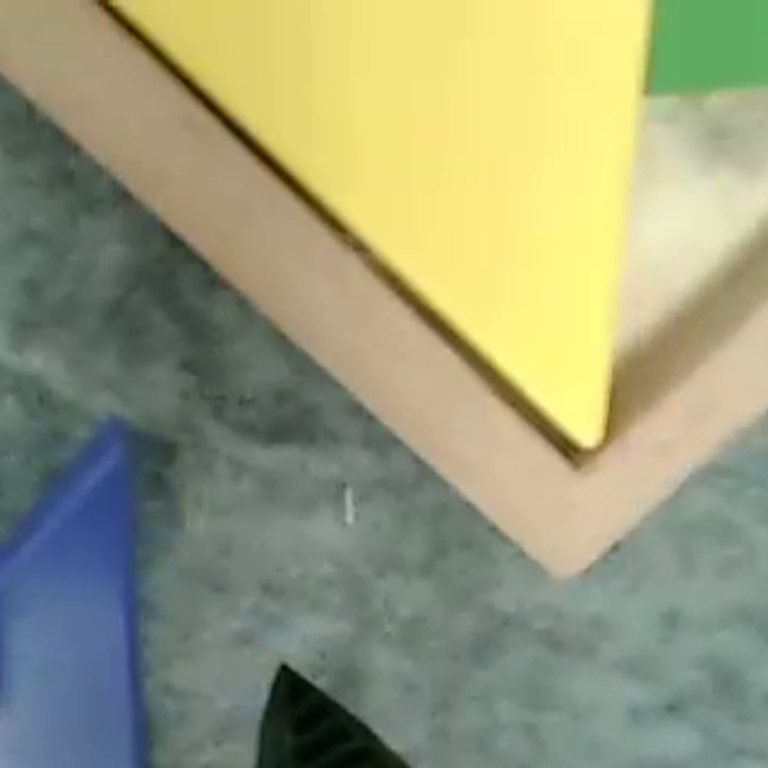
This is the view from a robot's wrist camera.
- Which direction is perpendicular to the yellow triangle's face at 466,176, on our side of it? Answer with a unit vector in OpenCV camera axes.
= [0.24, 0.35, -0.90]
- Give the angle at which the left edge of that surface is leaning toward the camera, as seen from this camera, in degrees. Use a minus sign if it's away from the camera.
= 18
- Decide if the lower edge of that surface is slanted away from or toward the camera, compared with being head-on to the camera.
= away
